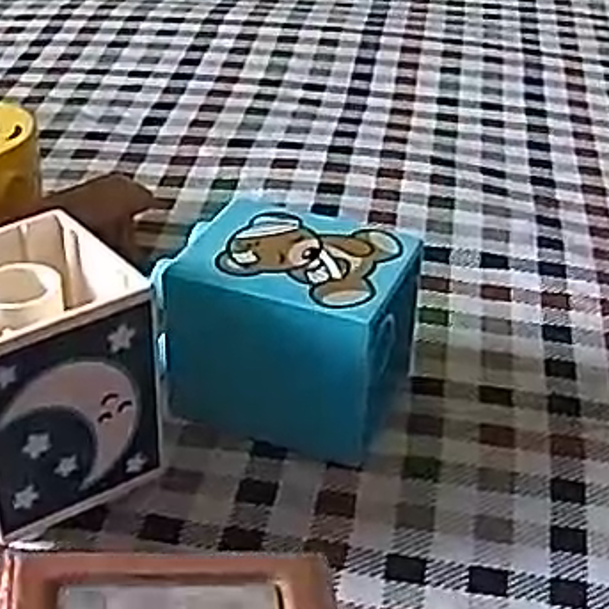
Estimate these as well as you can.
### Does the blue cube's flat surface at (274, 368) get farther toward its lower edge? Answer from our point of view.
yes

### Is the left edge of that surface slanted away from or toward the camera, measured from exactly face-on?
away from the camera

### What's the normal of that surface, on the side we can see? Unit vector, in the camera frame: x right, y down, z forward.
x=-0.37, y=0.44, z=-0.82

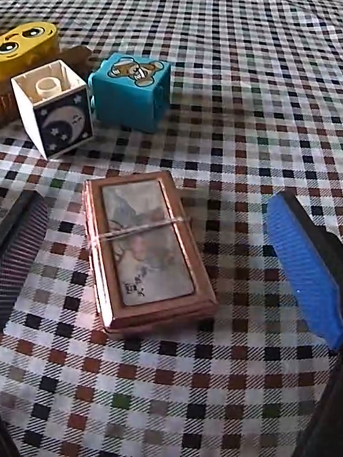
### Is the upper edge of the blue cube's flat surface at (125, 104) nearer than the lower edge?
yes

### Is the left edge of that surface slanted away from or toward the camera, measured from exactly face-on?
away from the camera

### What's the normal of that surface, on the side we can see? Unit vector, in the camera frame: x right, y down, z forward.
x=-0.33, y=0.77, z=-0.55

